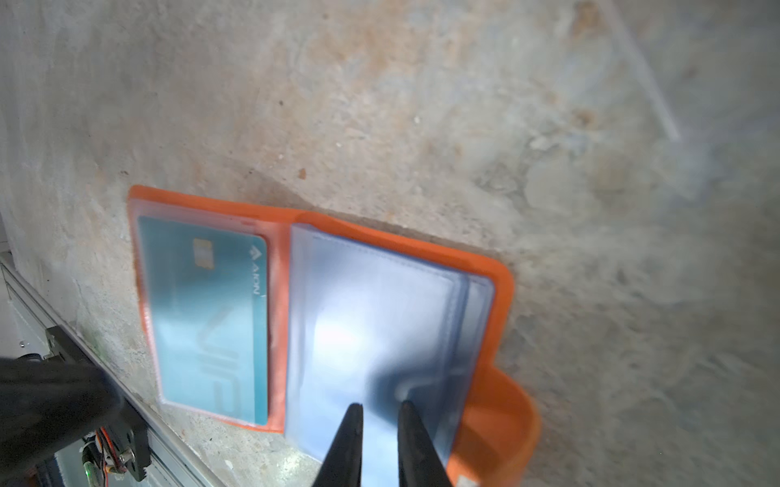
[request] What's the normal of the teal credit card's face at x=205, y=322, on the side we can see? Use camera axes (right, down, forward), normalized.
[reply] x=-0.14, y=0.25, z=-0.96
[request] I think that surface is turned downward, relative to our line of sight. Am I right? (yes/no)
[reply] yes
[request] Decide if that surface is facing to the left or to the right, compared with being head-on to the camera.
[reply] left
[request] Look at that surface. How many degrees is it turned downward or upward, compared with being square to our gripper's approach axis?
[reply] up by 9°
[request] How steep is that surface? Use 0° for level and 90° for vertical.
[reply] 18°
